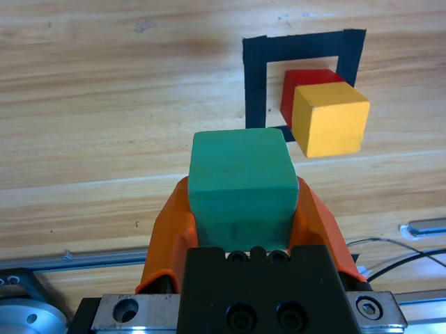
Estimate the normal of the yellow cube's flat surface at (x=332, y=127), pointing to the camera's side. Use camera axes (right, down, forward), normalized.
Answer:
x=0.05, y=0.58, z=-0.81
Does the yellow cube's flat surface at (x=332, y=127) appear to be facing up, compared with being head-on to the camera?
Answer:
No
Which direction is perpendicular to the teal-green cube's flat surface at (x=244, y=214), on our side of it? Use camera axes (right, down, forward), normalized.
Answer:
x=0.02, y=0.61, z=-0.79
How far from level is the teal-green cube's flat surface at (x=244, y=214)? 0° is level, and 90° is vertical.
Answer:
4°
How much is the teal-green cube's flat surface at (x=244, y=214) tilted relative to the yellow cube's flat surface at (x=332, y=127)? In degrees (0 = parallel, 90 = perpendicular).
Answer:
3°
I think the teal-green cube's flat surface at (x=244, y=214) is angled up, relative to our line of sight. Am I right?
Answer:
No
